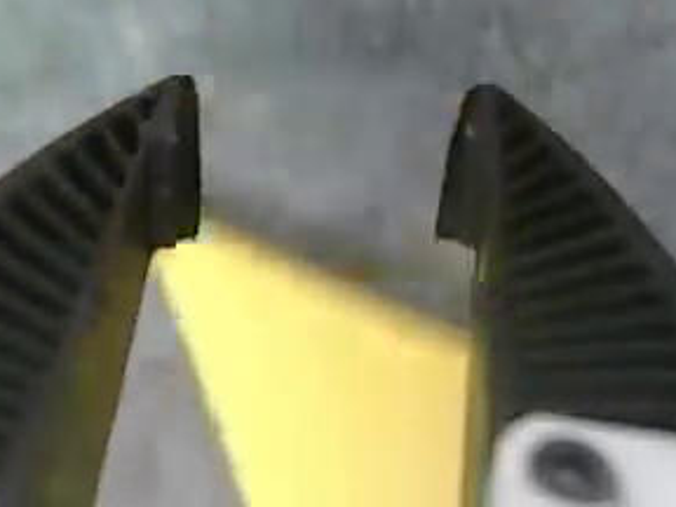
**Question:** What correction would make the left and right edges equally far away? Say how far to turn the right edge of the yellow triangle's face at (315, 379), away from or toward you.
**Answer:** turn it 7° away from me

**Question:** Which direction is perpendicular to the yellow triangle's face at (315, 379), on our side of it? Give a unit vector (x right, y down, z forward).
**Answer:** (-0.10, 0.05, -0.99)

